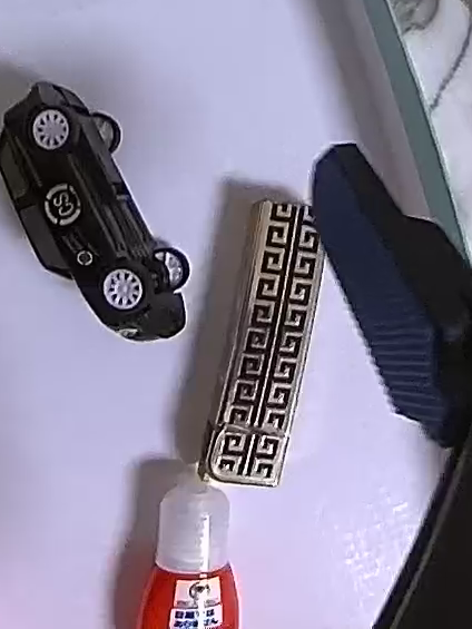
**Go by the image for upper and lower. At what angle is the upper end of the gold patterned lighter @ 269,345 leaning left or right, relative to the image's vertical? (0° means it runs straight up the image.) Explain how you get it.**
Ends: upper 297,199; lower 233,487
Result: right by 13 degrees

